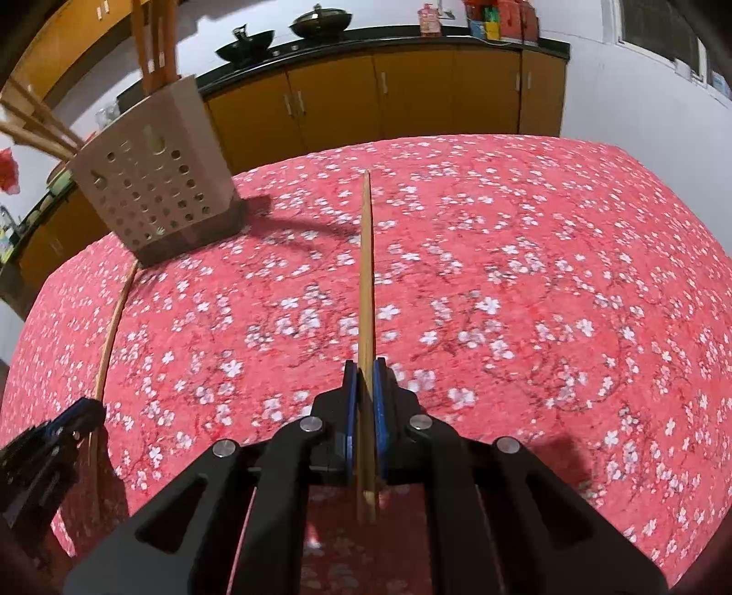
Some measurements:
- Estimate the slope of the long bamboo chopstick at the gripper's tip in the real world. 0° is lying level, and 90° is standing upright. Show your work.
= Ends: lower (367, 522); upper (366, 170)
Axis, upper to lower (right, down, forward): (0.00, 0.76, -0.65)
Up: (-0.13, -0.62, -0.77)
Result: 2°.
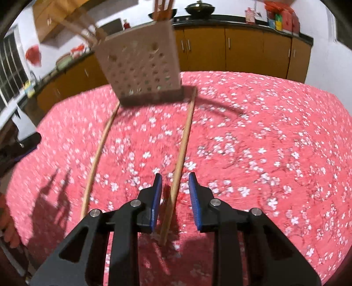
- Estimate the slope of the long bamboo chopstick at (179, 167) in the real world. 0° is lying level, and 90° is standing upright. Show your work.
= Ends: upper (195, 87); lower (161, 245)
Axis, lower to upper (right, down, forward): (0.20, -0.78, 0.59)
Up: (-0.15, -0.63, -0.76)
Result: 1°.
